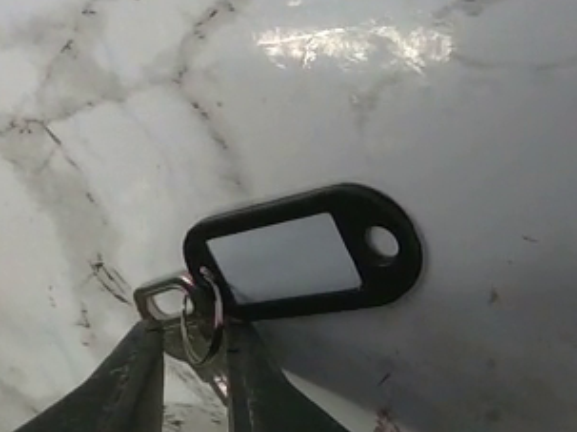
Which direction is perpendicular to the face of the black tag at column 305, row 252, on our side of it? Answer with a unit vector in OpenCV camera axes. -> x=-0.51, y=0.43, z=-0.74
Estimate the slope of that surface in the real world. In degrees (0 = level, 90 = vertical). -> 2°
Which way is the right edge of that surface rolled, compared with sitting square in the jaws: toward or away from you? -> Toward
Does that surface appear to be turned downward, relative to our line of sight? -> Yes
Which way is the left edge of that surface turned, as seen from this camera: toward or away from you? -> Away
